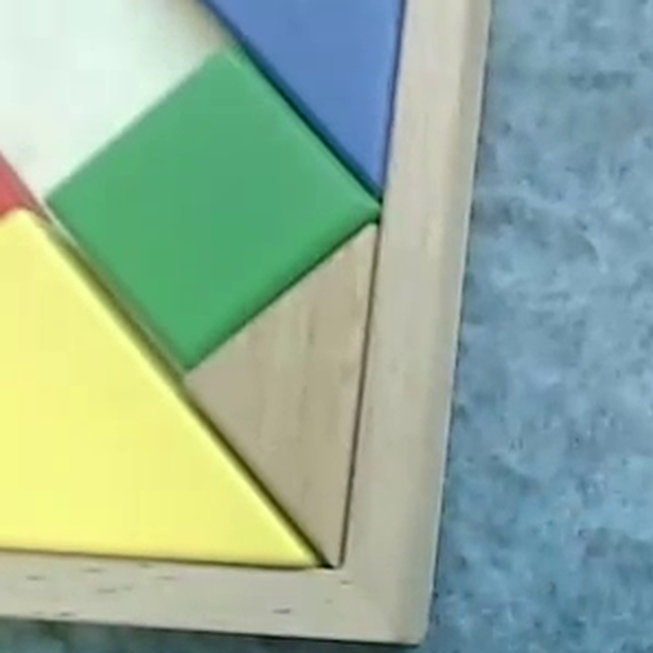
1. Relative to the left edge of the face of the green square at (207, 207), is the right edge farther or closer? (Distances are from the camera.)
Closer.
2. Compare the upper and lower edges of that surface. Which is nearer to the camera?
Lower.
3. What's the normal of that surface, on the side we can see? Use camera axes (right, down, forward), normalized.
[-0.39, -0.30, -0.87]
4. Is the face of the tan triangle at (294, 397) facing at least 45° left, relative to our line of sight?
Nope.
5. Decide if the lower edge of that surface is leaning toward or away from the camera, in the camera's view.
Toward.
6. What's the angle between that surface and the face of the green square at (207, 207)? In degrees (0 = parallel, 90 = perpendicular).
1°.
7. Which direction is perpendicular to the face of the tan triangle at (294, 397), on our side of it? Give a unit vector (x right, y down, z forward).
[-0.37, -0.30, -0.88]
